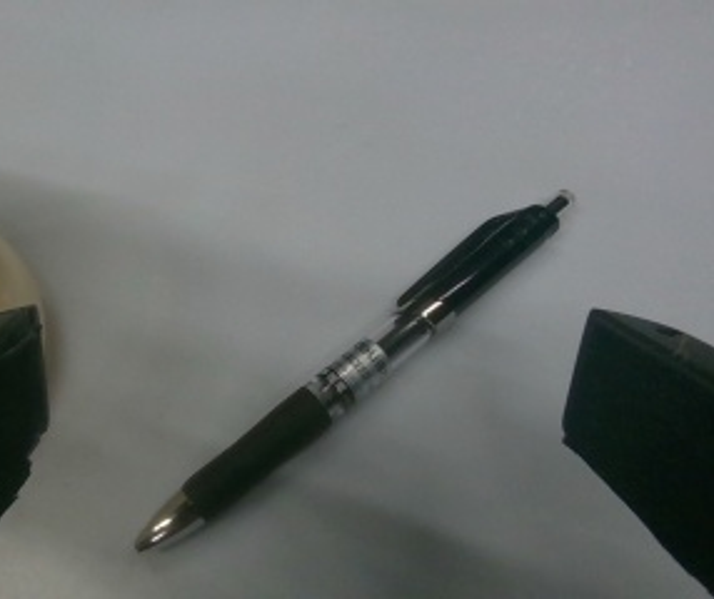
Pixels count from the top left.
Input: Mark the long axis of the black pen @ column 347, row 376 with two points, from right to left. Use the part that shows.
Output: column 560, row 189 and column 141, row 554
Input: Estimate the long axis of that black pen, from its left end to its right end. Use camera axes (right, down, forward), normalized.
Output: [0.71, -0.60, 0.38]
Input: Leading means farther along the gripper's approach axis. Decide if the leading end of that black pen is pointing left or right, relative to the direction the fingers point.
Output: right
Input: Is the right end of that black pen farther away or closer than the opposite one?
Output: farther away
